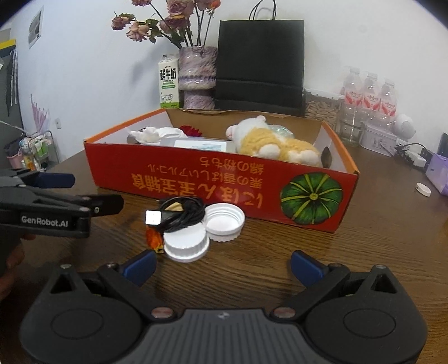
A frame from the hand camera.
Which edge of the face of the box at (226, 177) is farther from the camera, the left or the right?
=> Left
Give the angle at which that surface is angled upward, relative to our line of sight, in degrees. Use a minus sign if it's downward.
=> -31
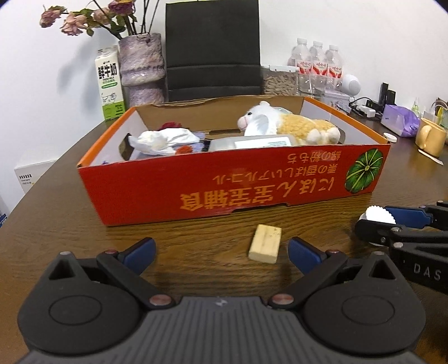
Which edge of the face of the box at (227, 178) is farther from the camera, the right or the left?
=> Right
